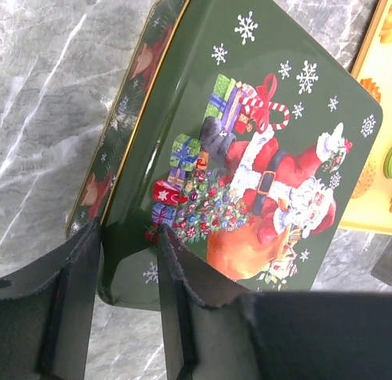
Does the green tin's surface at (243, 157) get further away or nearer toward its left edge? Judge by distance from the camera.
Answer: nearer
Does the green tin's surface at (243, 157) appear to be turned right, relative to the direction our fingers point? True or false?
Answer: true
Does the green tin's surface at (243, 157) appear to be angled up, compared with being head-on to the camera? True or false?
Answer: false
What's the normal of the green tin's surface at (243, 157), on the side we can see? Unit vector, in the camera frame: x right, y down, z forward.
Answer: x=0.58, y=0.24, z=-0.78
